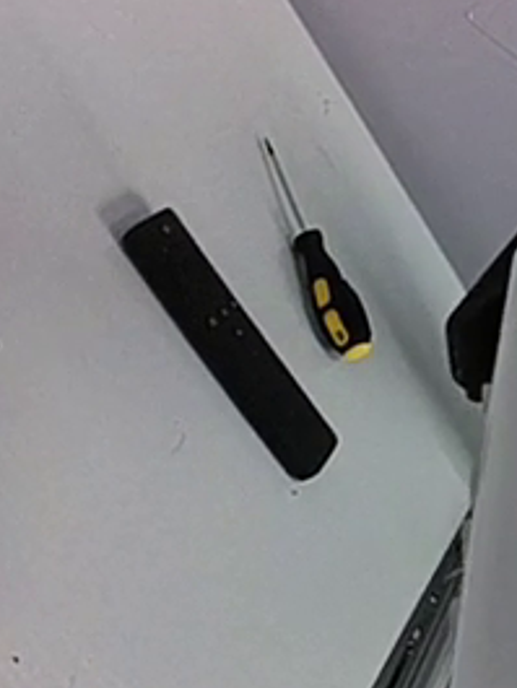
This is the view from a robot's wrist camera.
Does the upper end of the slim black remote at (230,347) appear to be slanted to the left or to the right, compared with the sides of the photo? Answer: Left.
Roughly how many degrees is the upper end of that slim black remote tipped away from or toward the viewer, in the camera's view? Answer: 6 degrees toward.
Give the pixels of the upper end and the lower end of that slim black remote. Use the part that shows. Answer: (140,223) and (322,468)
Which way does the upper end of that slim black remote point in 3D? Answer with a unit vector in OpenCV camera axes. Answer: [-0.59, -0.80, -0.12]
